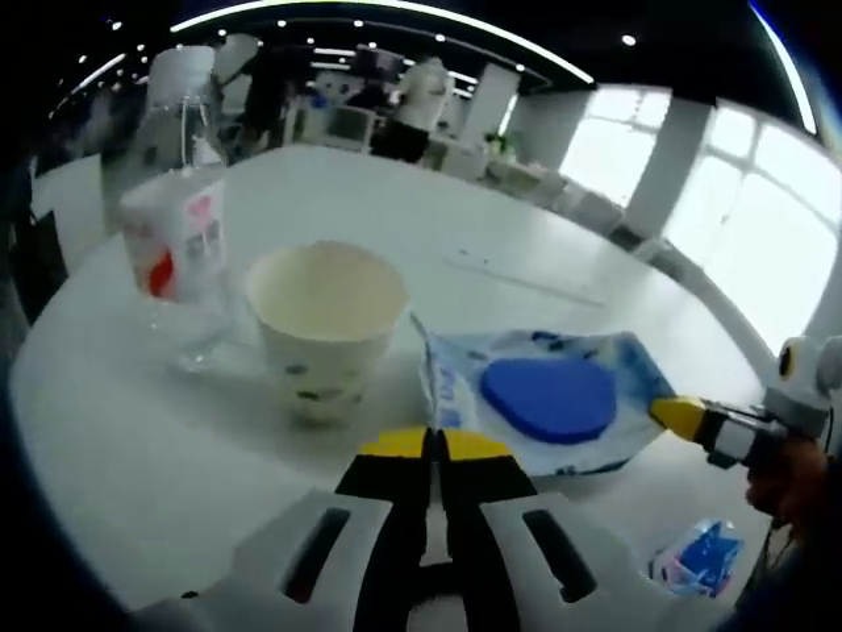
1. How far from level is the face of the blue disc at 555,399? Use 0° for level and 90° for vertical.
9 deg.
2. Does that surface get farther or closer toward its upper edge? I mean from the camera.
Farther.
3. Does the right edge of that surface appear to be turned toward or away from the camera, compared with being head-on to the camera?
Away.
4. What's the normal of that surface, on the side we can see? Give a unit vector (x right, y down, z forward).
(0.14, -0.82, -0.55)
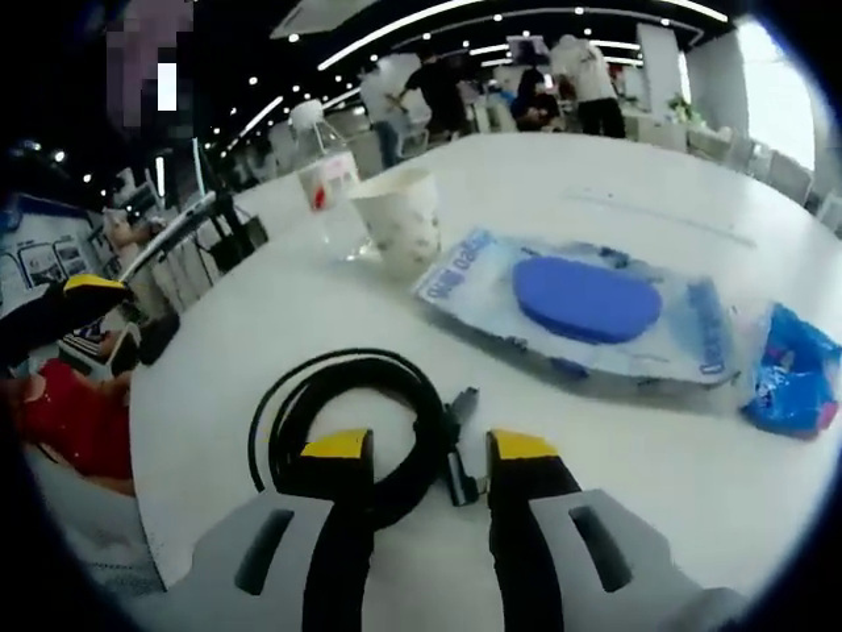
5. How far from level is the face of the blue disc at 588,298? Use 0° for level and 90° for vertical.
2 deg.
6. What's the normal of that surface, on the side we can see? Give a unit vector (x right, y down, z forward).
(-0.21, -0.74, -0.64)
